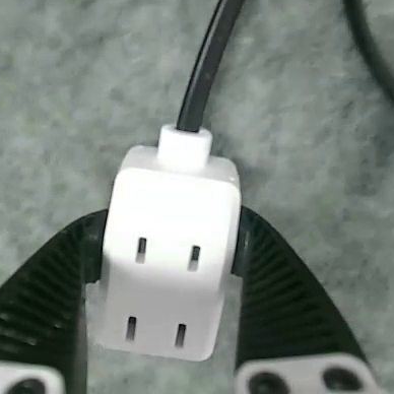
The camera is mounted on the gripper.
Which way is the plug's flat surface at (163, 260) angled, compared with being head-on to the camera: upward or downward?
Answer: Downward.
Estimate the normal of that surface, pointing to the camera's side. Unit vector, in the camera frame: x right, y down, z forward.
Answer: (-0.03, 0.39, -0.92)
